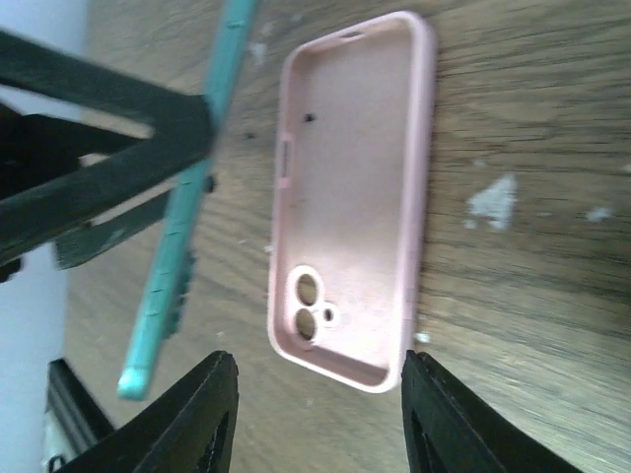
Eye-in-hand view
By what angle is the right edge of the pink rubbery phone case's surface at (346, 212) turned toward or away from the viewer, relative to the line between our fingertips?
43 degrees toward
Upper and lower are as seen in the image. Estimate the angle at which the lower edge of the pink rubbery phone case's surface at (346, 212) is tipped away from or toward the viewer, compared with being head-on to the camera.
5 degrees toward
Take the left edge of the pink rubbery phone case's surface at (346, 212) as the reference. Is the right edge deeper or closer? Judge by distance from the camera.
Closer
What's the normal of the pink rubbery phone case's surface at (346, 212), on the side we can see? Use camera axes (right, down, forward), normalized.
x=-0.68, y=-0.02, z=-0.73
